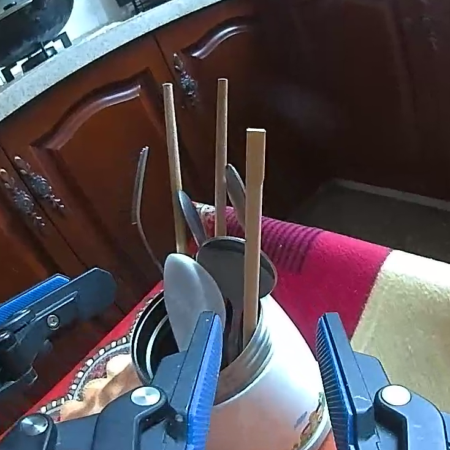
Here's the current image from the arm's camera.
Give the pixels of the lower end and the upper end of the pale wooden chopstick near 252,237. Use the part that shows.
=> 250,345 and 256,129
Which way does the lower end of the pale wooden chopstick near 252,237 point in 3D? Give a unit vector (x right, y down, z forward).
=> x=0.00, y=0.93, z=0.36
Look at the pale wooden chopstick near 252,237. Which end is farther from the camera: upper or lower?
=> lower
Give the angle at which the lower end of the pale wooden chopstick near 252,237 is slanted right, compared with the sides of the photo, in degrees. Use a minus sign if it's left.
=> -2
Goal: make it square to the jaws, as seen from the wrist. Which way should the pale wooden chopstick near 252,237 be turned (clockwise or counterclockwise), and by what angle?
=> turn it counterclockwise by 2°
